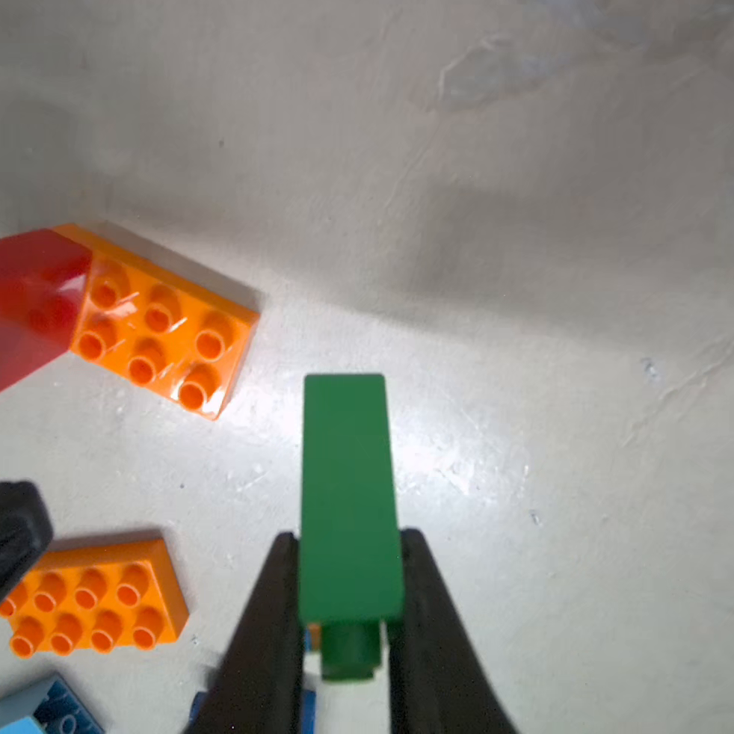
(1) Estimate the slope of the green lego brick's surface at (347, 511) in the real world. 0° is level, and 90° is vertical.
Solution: 61 degrees.
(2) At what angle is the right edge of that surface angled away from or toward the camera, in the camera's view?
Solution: Away from the camera by 2 degrees.
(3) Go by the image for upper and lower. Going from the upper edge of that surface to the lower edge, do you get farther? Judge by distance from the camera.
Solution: No.
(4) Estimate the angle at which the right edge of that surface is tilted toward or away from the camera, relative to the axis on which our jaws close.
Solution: Away from the camera by 1 degree.
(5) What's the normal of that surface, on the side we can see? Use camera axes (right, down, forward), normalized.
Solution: (0.05, -0.60, -0.79)
